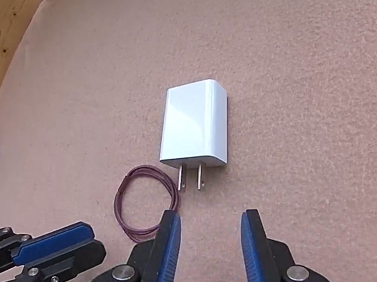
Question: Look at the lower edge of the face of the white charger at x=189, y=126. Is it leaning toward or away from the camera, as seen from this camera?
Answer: toward

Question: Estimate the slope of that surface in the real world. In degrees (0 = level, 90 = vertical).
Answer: 2 degrees

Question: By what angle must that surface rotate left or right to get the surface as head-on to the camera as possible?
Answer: turn it right by 31 degrees

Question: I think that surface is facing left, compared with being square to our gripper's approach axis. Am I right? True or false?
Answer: true

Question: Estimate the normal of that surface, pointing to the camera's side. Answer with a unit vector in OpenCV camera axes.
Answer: [-0.49, -0.29, -0.82]

